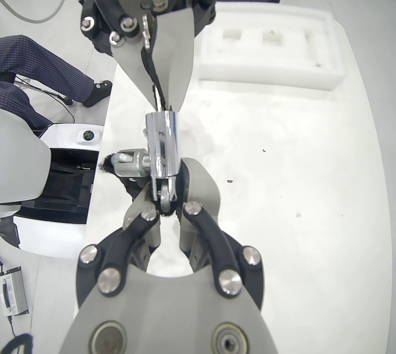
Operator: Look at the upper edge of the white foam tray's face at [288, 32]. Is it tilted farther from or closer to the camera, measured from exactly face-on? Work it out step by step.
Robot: Normal (right, down, forward): [-0.01, -0.16, -0.99]
Result: farther
